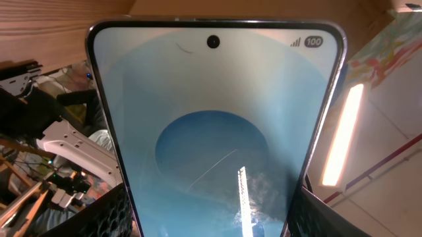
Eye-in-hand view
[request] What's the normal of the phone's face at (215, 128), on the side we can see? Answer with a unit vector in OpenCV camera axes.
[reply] (-0.03, 0.48, -0.88)
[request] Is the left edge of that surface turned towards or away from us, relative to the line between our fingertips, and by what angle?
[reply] 1° away
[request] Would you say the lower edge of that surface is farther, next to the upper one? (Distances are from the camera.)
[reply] yes
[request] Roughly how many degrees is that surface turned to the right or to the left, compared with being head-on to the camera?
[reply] 1° left
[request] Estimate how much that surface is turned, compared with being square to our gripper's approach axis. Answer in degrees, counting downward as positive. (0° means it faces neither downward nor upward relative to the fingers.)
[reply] 3
